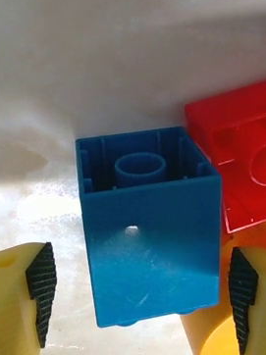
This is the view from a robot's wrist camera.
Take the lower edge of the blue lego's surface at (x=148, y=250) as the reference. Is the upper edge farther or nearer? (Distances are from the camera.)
Nearer.
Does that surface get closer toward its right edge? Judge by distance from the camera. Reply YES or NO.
NO
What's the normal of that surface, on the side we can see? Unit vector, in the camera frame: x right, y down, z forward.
(0.15, 0.46, -0.88)
